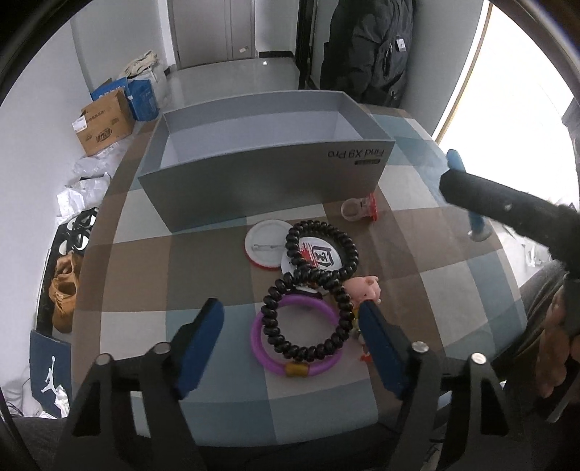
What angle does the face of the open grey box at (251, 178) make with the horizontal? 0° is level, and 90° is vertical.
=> 89 deg
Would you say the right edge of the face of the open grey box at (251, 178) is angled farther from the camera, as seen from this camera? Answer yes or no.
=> yes
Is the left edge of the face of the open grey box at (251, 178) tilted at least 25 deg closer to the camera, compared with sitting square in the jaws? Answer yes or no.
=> no
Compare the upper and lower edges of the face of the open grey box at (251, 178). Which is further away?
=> lower
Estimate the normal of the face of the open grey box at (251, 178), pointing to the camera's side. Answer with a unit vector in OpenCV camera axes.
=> x=0.25, y=0.82, z=-0.52
